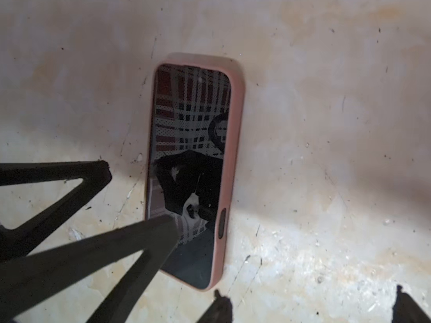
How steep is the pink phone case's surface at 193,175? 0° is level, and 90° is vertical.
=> 2 deg
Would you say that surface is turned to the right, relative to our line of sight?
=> Nope
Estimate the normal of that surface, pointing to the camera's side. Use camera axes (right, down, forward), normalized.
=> x=-0.67, y=0.05, z=-0.74
